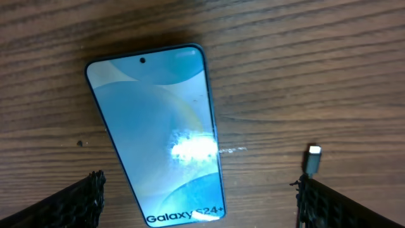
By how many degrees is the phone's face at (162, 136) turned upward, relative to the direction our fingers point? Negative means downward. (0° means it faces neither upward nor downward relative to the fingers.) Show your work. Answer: Normal (right, down, forward): x=0.07, y=0.46, z=-0.89
Fingers: x=0.01, y=-0.44, z=0.90
Result: -1
